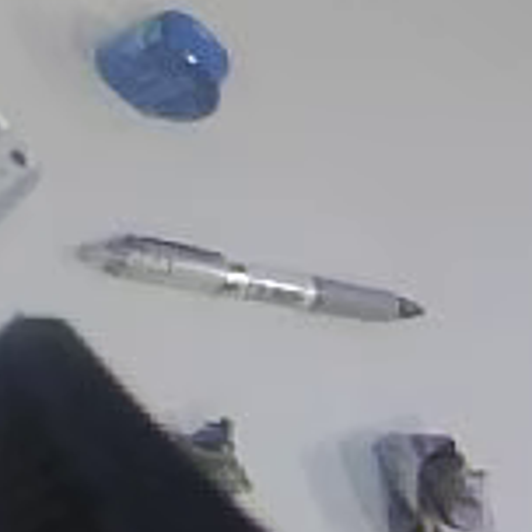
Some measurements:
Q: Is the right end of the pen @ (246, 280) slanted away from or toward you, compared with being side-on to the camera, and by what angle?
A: 43 degrees away from me
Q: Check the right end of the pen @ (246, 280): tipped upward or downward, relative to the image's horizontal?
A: downward
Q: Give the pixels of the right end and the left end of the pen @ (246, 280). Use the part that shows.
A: (421, 315) and (82, 247)
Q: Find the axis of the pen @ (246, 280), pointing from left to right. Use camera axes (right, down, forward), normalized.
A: [0.72, 0.13, 0.69]
